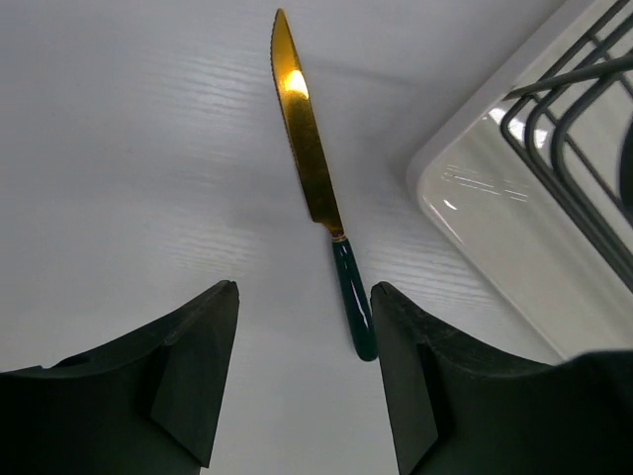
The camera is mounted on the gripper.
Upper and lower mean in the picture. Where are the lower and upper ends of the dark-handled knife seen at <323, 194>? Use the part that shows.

<374, 359> and <266, 13>

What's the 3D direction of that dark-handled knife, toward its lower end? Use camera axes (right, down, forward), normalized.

(0.30, 0.91, 0.30)

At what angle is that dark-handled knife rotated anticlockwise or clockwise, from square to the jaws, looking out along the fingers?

20° anticlockwise.

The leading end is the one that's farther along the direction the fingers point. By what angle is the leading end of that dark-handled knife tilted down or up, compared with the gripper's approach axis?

58° up.

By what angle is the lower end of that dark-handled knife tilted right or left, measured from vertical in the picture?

17° right.

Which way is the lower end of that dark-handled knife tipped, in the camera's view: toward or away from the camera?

Away from the camera.

